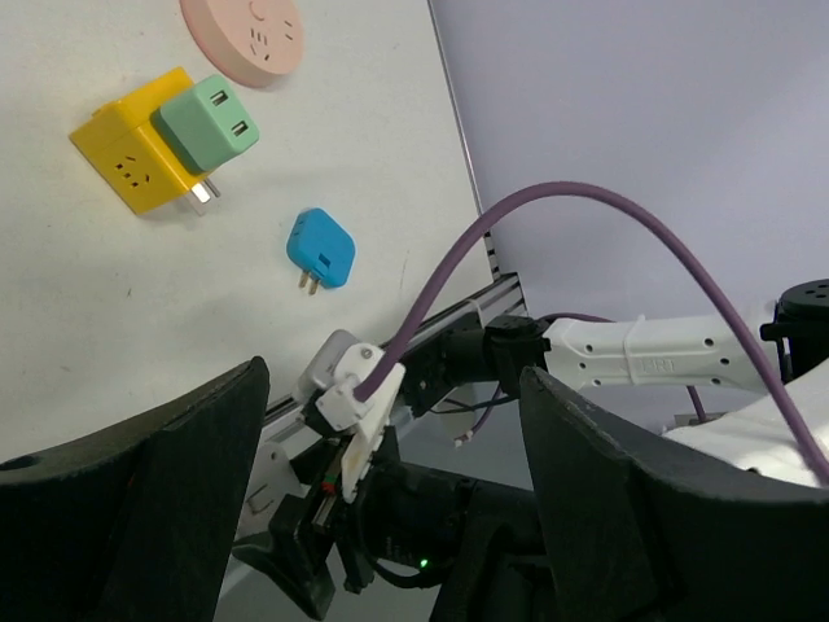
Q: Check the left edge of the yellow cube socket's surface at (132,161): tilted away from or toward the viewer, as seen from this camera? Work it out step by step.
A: Normal (right, down, forward): [-0.32, 0.67, -0.67]
Result: away
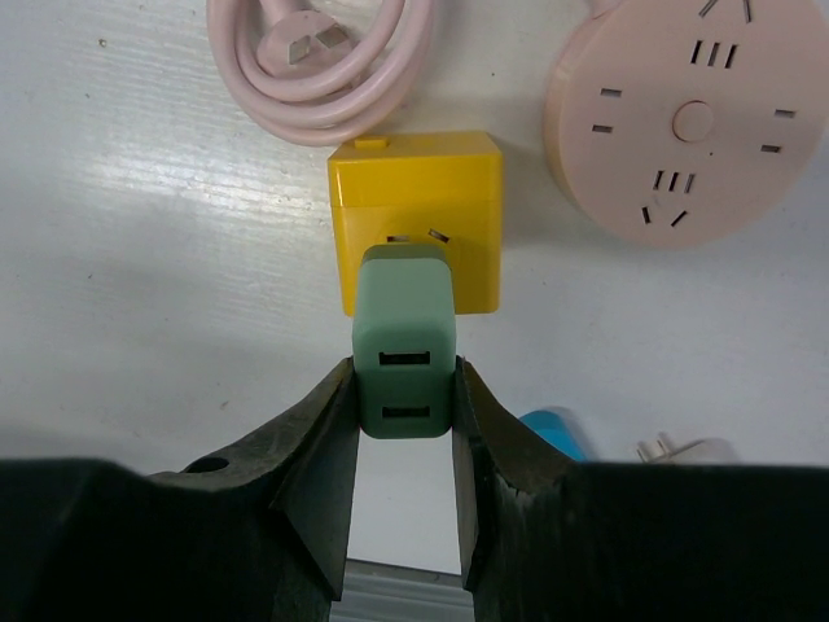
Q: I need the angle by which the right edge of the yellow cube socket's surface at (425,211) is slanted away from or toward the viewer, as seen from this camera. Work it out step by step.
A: Normal (right, down, forward): [-0.01, 0.44, -0.90]
Result: 0 degrees
